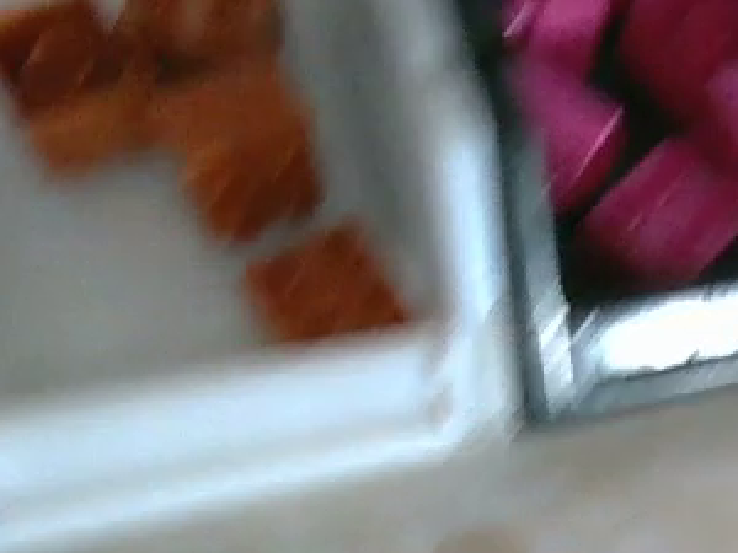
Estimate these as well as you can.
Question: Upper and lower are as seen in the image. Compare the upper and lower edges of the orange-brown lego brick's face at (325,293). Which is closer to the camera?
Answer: the lower edge

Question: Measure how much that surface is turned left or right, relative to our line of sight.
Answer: left by 11°

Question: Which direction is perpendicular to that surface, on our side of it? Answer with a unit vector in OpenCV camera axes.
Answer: x=-0.13, y=-0.48, z=-0.86

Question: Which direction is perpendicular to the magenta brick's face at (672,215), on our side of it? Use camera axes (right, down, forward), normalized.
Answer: x=0.03, y=-0.45, z=-0.89

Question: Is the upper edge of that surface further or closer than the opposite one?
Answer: further

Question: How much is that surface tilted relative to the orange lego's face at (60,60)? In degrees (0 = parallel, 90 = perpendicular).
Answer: 3°

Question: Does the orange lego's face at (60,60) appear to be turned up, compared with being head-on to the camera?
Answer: yes

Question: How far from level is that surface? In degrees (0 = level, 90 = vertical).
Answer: 5°

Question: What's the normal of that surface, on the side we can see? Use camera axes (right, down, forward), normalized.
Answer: x=-0.02, y=-0.43, z=-0.90

